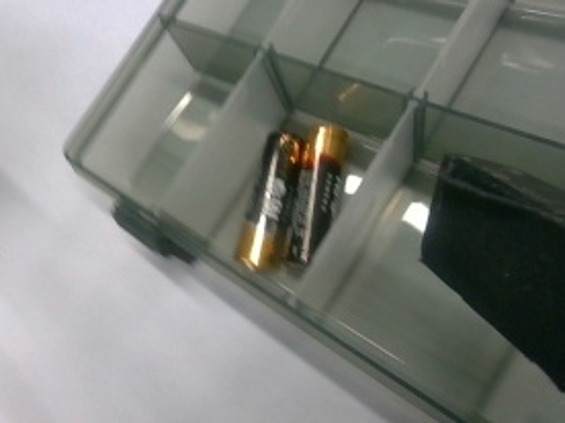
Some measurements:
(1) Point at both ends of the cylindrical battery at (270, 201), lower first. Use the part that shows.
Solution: (255, 269) and (286, 133)
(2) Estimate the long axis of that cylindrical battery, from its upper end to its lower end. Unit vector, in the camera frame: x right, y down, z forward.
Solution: x=-0.21, y=0.95, z=-0.21
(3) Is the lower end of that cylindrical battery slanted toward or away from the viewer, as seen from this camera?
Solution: toward
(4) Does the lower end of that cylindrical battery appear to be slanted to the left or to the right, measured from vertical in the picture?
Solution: left
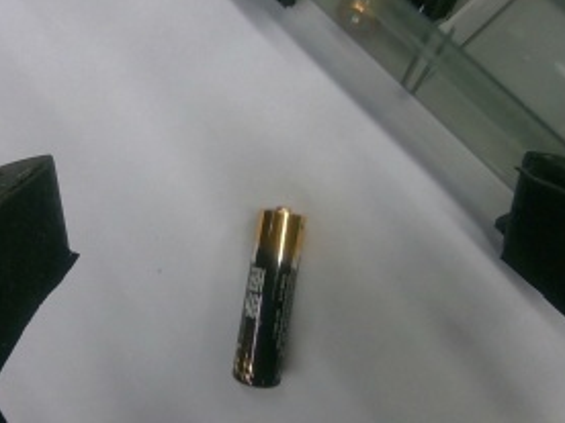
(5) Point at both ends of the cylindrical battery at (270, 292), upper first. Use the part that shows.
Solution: (285, 207) and (253, 385)
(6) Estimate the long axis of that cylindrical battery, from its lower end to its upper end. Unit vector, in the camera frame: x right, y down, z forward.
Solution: x=0.18, y=-0.98, z=0.04
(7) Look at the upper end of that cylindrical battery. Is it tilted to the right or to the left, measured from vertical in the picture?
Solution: right
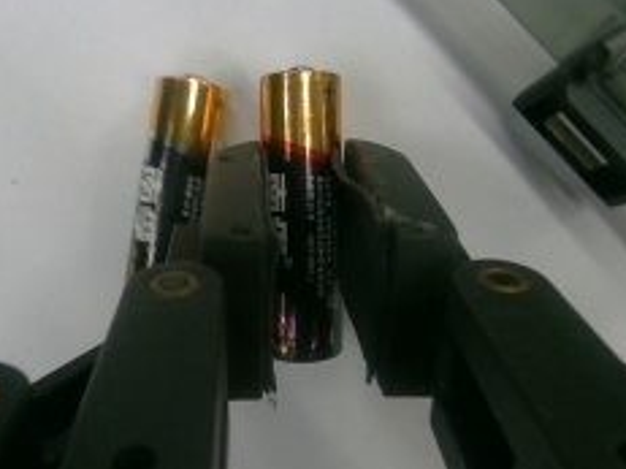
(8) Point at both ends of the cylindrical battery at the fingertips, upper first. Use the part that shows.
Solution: (298, 68) and (311, 359)
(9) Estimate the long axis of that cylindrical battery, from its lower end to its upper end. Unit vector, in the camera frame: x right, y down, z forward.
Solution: x=-0.04, y=-0.99, z=-0.11
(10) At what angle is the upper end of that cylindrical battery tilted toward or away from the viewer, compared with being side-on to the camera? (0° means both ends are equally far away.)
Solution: toward by 5 degrees
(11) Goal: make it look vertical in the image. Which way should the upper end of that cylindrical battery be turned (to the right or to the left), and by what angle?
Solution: turn it right by 3 degrees
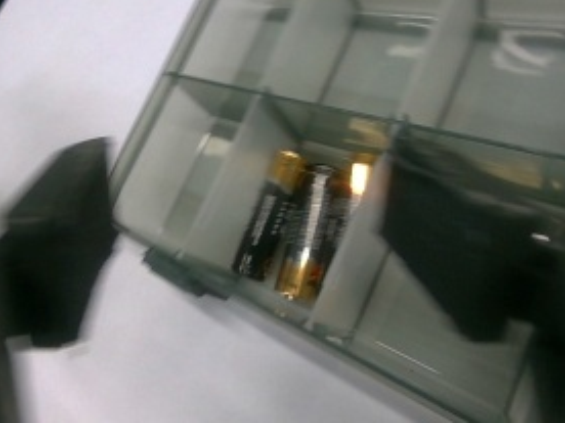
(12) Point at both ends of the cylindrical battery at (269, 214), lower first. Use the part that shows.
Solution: (247, 277) and (291, 152)
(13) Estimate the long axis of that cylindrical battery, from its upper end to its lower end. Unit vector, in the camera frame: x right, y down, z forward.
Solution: x=-0.33, y=0.94, z=-0.10
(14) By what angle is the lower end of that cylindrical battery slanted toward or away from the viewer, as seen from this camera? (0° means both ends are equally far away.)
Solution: toward by 5 degrees
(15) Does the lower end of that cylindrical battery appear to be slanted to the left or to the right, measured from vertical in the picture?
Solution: left
